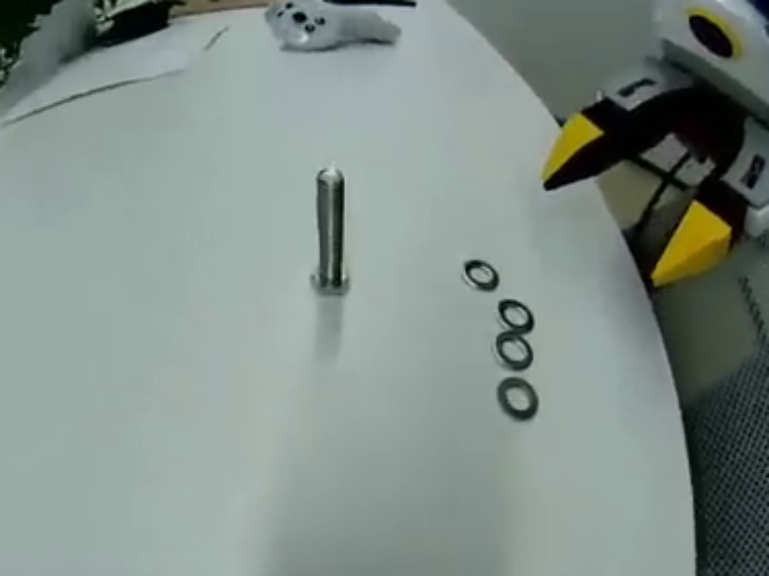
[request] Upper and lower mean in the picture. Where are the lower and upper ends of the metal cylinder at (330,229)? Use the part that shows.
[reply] (331,292) and (329,167)
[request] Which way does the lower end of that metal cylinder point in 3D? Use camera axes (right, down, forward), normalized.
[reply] x=-0.11, y=0.65, z=0.75
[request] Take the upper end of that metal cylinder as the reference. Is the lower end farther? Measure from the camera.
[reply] Yep.
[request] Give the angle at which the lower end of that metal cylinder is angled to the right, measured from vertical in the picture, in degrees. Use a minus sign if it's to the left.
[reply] 1
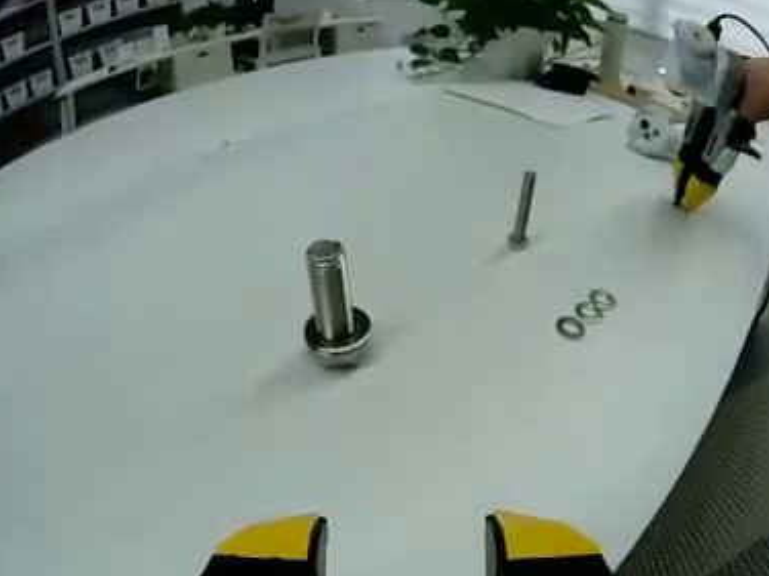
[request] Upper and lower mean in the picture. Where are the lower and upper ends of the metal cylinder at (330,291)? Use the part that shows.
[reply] (337,342) and (323,240)
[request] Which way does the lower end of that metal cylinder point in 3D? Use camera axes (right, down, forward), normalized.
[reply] x=0.03, y=0.81, z=0.58
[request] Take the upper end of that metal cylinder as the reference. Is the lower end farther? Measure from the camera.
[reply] Yep.
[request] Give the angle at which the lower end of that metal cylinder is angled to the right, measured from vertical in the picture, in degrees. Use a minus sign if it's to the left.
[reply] 8
